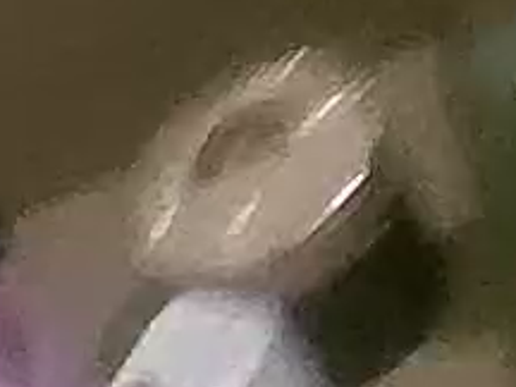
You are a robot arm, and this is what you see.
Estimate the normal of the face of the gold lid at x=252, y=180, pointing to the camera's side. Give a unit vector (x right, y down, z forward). (-0.42, -0.61, -0.68)
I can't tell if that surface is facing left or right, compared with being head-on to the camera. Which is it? Left
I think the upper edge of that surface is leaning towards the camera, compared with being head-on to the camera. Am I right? No
